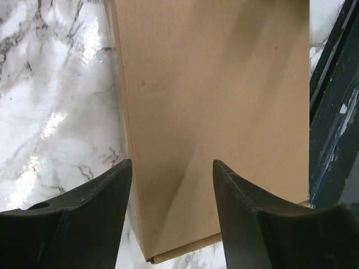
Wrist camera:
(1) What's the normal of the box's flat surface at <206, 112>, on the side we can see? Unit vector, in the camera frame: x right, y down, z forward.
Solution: (0.36, 0.13, -0.93)
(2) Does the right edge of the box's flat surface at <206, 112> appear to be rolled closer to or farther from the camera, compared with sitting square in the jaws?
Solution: Farther from the camera
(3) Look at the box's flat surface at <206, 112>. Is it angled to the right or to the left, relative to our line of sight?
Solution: To the right
